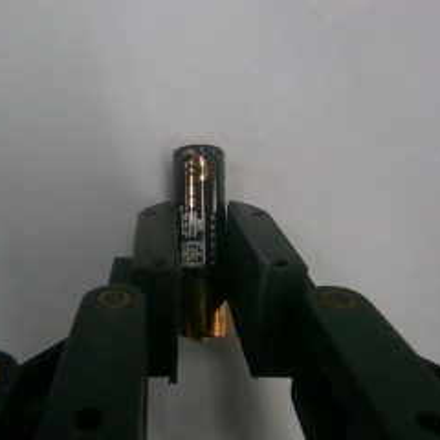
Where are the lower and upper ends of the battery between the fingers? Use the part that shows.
(205, 340) and (198, 145)
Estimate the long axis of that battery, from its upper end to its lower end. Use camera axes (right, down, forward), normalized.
x=0.04, y=1.00, z=-0.04
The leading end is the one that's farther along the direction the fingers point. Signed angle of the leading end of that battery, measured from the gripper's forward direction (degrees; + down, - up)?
-70
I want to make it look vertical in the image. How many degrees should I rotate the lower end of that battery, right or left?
Turn it 2° left.
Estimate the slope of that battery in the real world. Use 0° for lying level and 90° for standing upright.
5°.
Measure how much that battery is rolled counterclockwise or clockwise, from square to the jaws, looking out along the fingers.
2° counterclockwise.
